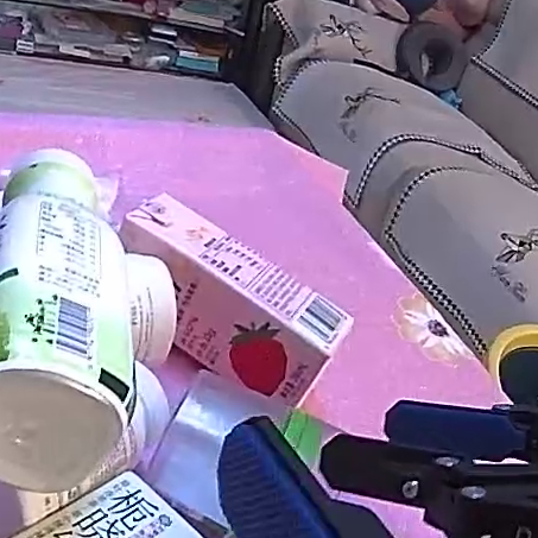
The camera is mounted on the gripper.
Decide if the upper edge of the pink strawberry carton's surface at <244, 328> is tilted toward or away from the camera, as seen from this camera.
Toward.
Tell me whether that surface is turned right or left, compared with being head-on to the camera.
Left.
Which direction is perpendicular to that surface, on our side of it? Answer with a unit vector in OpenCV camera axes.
[-0.38, 0.33, -0.86]
